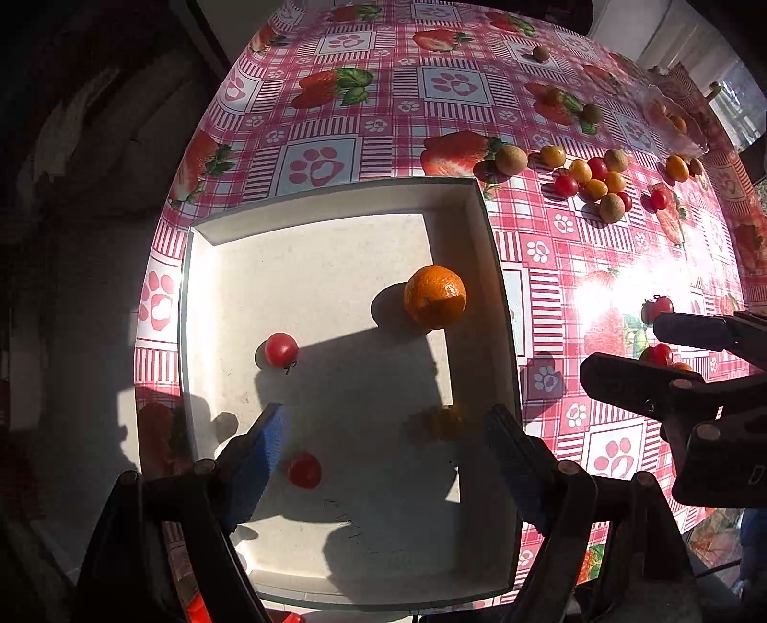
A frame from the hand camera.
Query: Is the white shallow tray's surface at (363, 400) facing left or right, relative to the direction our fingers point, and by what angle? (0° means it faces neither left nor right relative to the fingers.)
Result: left by 4°
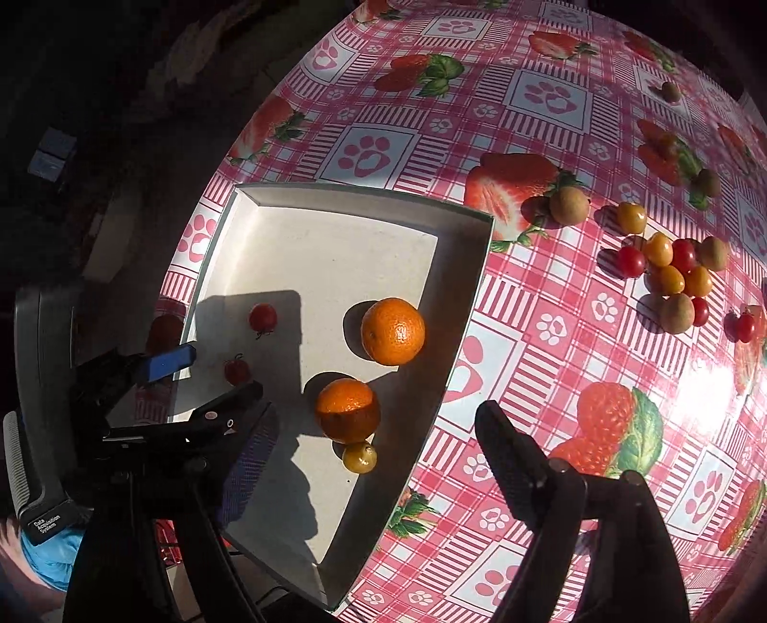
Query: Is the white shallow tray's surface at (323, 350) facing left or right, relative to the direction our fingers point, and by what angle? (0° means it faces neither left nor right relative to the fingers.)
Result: left by 21°
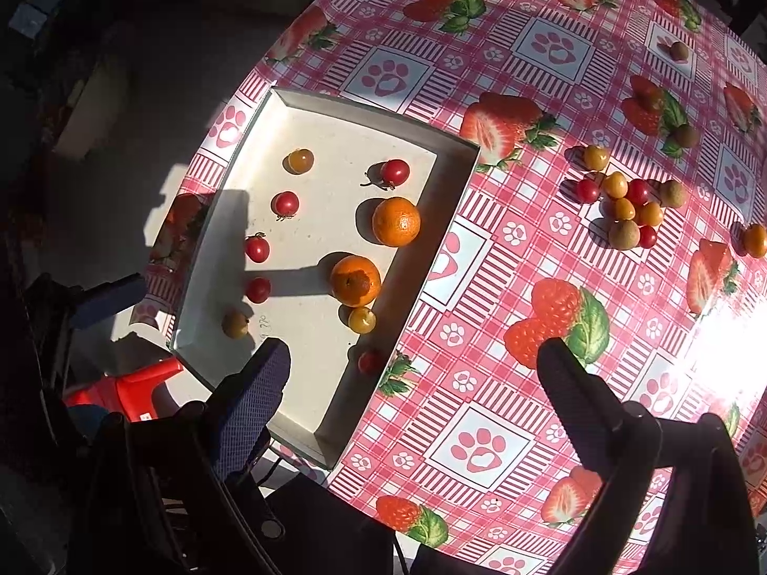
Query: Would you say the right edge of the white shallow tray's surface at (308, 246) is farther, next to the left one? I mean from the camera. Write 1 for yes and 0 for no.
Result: 0
